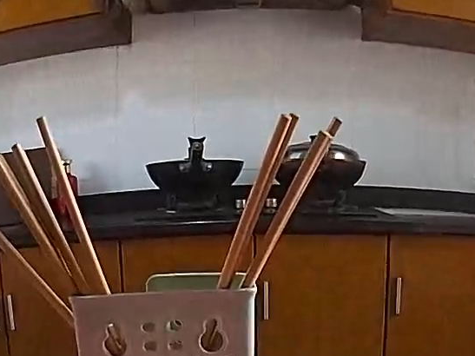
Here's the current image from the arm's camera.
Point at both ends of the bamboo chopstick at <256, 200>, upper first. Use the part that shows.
<291, 113> and <222, 289>
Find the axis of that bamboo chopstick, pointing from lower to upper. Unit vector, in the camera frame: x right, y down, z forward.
[0.32, -0.90, -0.31]
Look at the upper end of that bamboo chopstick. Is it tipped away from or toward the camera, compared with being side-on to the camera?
Toward the camera.
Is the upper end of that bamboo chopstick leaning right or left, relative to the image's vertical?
Right.
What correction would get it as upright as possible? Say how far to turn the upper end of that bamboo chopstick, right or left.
Turn it 21° left.
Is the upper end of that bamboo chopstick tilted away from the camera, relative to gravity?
No.
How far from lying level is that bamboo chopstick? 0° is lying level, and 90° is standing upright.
62°.
